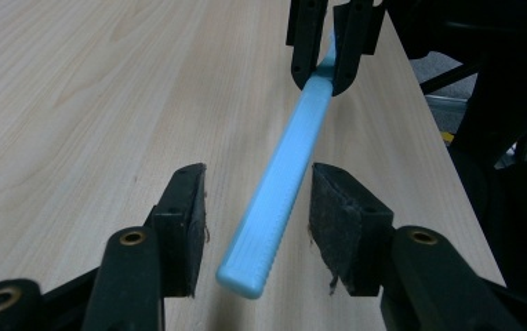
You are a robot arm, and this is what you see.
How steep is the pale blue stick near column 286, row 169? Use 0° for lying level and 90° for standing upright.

4°.

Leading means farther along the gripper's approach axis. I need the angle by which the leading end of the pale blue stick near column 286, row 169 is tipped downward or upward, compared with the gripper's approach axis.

29° upward.

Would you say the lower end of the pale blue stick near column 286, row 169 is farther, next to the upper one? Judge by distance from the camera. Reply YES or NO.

NO

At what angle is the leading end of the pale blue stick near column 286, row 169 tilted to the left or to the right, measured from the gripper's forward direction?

26° to the right.

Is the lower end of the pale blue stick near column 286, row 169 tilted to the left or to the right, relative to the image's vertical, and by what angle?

22° to the left.

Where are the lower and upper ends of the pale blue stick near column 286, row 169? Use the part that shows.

column 236, row 291 and column 339, row 42

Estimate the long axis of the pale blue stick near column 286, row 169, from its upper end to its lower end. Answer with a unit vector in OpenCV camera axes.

(-0.33, 0.67, -0.67)

